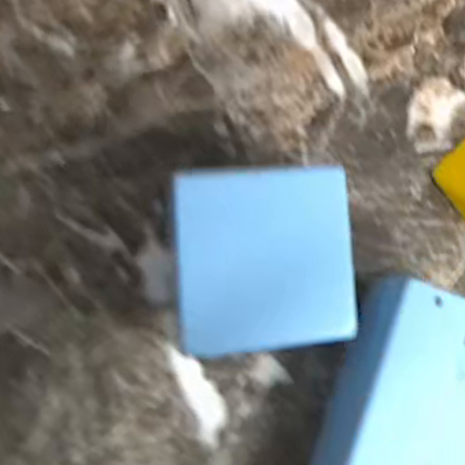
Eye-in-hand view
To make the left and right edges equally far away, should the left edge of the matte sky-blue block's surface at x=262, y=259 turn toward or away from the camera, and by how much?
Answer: Turn it away from the camera by 7°
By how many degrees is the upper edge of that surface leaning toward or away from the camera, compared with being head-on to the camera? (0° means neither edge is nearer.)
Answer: Away by 1°
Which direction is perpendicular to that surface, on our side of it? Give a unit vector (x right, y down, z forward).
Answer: x=0.09, y=-0.04, z=-1.00
